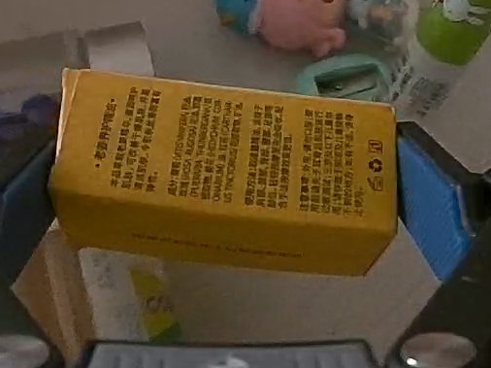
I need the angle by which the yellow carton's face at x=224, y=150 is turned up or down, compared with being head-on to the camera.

Up by 28°

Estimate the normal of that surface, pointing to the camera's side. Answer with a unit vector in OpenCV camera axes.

[0.07, -0.42, -0.90]

